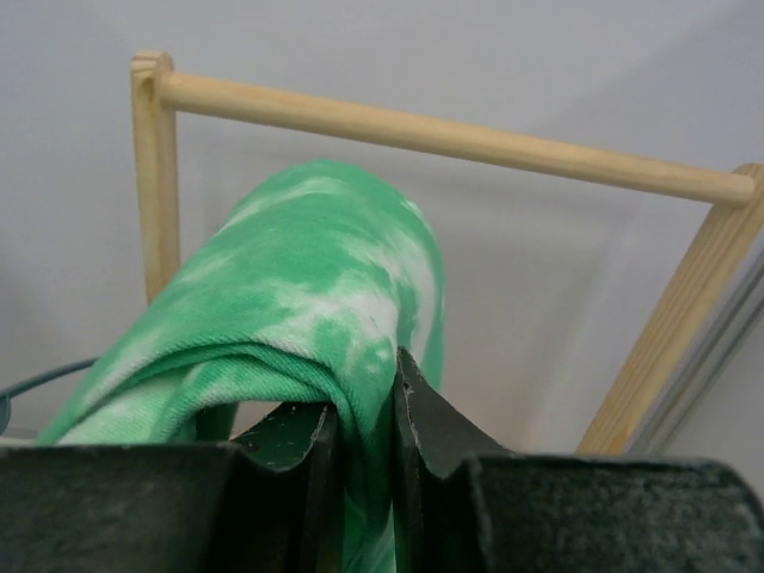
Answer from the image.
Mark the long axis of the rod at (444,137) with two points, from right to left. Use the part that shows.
(753,195) and (158,87)
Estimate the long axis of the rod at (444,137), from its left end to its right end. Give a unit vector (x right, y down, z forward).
[0.98, 0.13, 0.14]
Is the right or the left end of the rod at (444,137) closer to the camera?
left
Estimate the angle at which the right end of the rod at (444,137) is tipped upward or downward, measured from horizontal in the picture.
down by 10 deg
